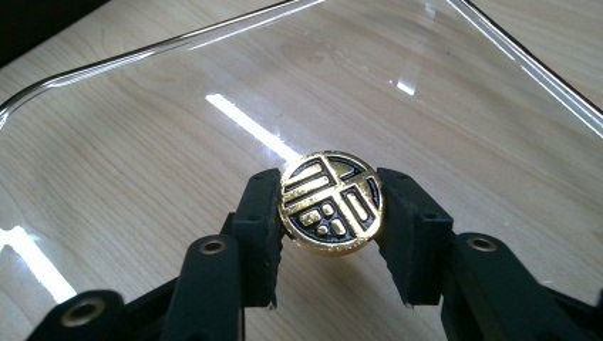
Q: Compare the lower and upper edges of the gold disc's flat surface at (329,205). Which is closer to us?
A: lower
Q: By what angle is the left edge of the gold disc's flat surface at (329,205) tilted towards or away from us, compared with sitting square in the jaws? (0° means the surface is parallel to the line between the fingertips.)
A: 9 degrees away
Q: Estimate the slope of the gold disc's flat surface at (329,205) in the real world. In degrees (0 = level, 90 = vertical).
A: 8 degrees
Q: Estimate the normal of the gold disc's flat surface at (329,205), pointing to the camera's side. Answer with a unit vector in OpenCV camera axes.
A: (-0.15, -0.52, -0.84)
